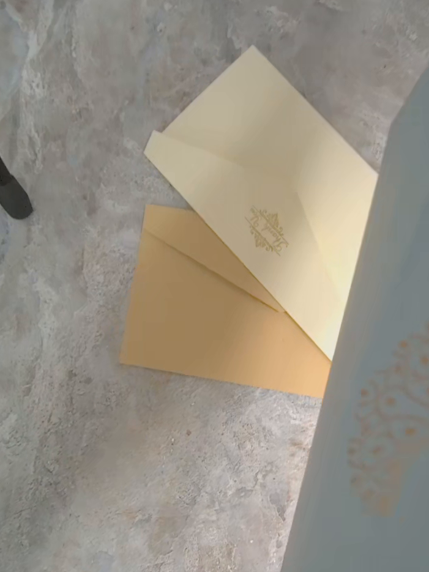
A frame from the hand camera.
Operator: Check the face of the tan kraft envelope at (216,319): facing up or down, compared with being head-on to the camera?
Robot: Up
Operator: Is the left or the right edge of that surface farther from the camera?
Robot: Left
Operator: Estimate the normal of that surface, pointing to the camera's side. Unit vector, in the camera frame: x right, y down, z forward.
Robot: x=-0.24, y=-0.24, z=-0.94
